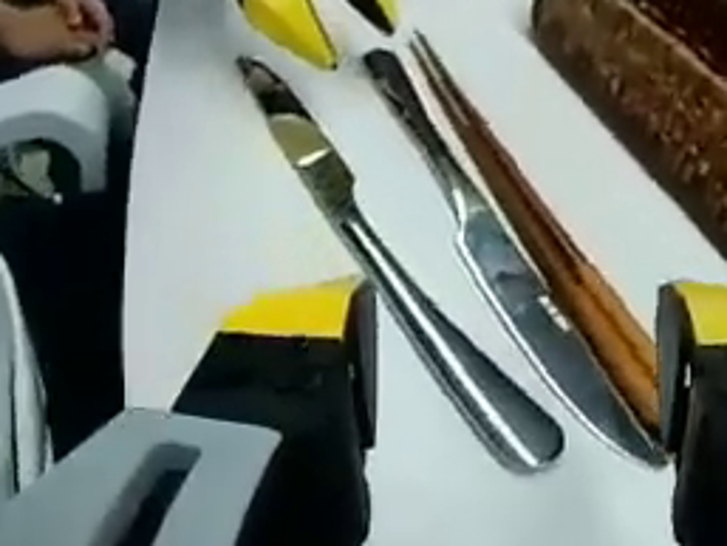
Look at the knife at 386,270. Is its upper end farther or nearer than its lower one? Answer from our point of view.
farther
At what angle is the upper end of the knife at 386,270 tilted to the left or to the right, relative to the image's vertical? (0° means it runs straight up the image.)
to the left by 35 degrees
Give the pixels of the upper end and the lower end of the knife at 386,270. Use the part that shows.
251,53 and 544,468
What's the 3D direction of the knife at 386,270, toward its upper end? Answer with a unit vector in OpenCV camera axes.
[-0.45, -0.71, 0.55]
